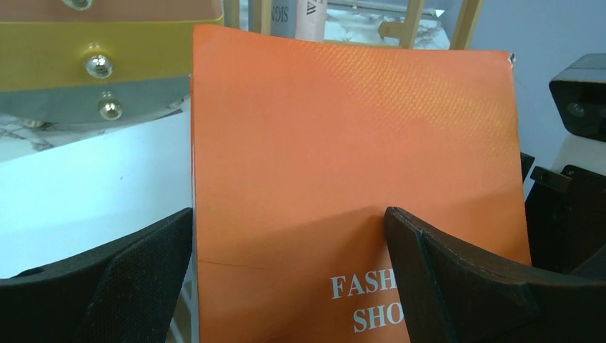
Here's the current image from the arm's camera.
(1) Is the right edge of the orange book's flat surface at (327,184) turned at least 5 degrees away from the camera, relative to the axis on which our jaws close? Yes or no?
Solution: yes
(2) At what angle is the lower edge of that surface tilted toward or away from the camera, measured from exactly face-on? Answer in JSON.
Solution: {"direction": "toward", "degrees": 4}
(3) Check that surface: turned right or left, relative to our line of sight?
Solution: right
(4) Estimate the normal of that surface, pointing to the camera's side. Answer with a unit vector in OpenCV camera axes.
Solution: [0.24, -0.11, -0.96]
